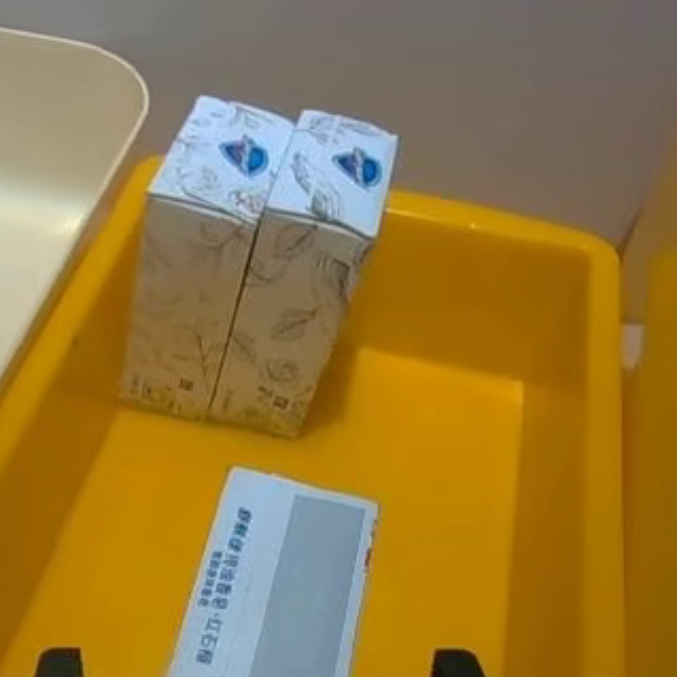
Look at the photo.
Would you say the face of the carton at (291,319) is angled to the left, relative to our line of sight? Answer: yes
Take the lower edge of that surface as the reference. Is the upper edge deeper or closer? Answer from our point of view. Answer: closer
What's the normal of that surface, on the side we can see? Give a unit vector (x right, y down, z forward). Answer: (-0.12, 0.64, -0.76)
